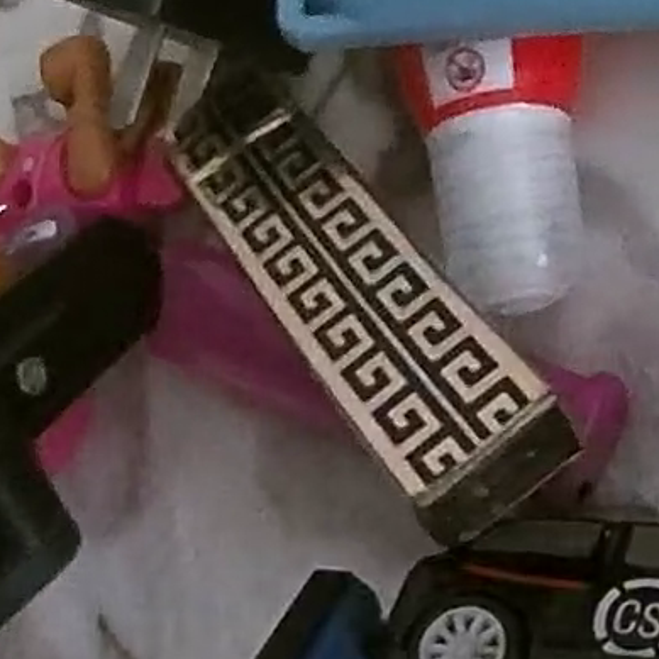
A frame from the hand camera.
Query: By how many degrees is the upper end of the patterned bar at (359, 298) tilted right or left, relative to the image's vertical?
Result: 39 degrees left
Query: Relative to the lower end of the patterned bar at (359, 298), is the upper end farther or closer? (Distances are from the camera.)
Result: Farther
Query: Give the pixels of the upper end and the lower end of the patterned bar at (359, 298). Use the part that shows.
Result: (197, 89) and (531, 500)
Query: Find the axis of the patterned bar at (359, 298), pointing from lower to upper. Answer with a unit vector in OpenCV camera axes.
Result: [-0.48, -0.62, 0.62]
